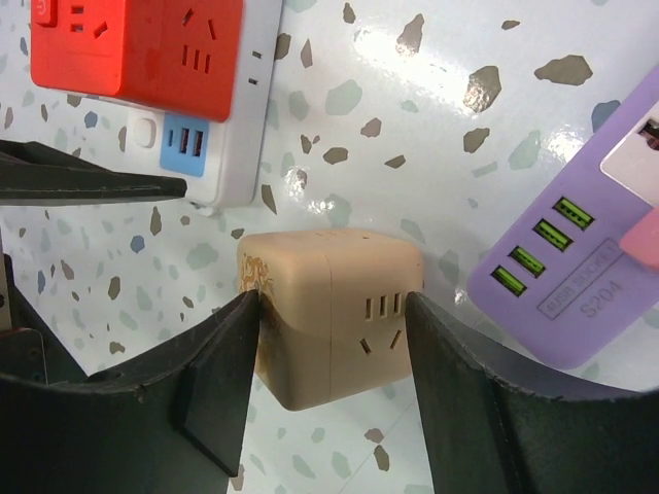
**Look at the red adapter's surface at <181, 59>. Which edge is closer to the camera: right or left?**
the left edge

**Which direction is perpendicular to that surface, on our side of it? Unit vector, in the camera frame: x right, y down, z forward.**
[0.86, 0.26, -0.43]

